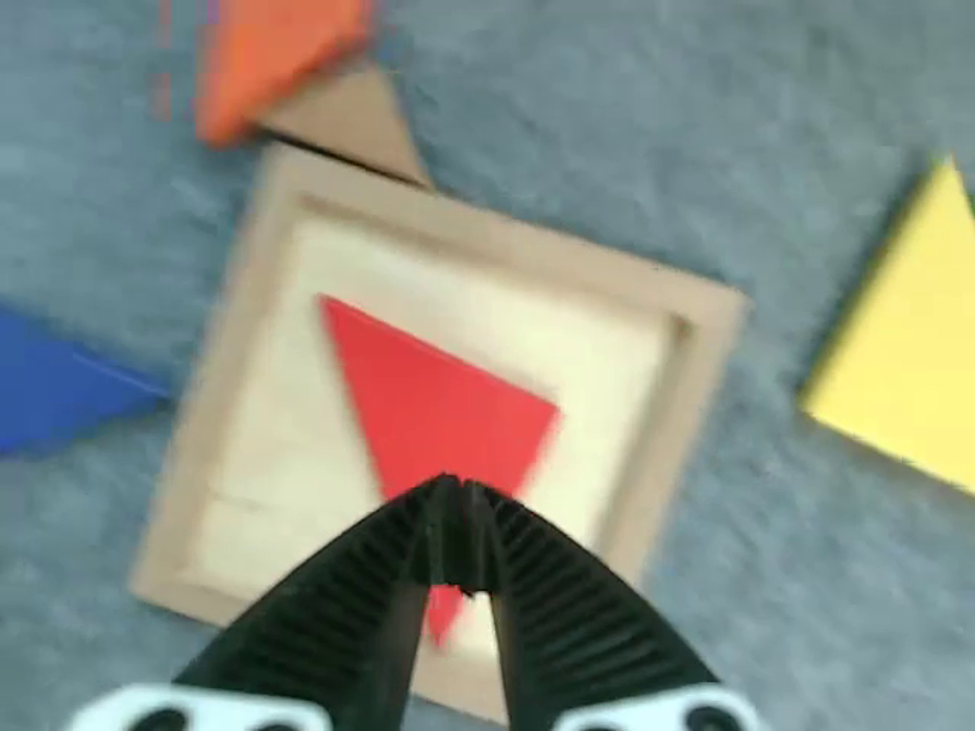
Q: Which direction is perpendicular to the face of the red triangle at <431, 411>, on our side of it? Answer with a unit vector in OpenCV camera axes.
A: (-0.08, 0.04, -1.00)
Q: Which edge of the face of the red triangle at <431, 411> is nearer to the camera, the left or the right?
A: The right edge.
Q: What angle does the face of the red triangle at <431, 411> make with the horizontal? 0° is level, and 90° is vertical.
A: 1 deg.
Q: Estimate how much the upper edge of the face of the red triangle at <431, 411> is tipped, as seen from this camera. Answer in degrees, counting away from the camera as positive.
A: -6
